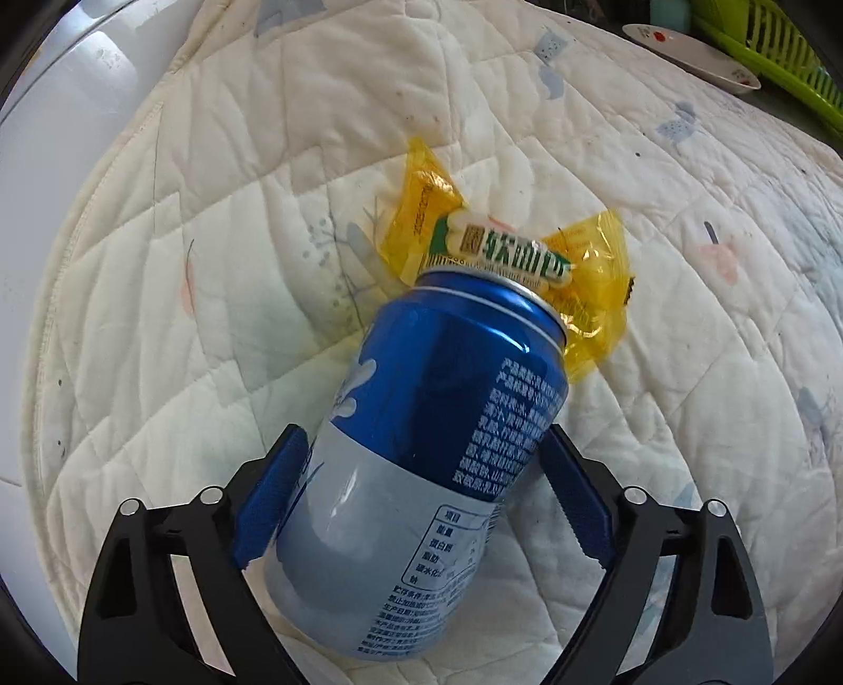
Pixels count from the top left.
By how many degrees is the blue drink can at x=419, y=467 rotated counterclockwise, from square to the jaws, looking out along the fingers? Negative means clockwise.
-29
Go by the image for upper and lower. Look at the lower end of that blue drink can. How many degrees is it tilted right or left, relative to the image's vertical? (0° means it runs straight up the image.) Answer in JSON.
{"direction": "left", "degrees": 29}
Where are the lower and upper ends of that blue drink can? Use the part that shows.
x=314, y=640 and x=512, y=281
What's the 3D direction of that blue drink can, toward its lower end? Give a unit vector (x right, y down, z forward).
[-0.46, 0.88, -0.12]
